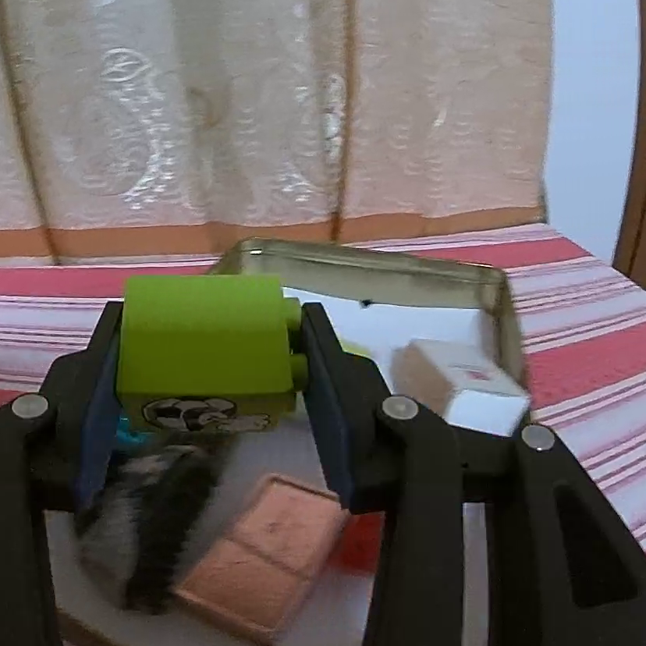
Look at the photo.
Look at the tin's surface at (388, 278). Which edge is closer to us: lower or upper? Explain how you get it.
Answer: Normal (right, down, forward): (-0.21, 0.38, -0.90)
Result: upper
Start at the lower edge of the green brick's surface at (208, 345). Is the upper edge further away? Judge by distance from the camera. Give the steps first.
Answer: Normal (right, down, forward): (0.20, -0.43, -0.88)
Result: yep
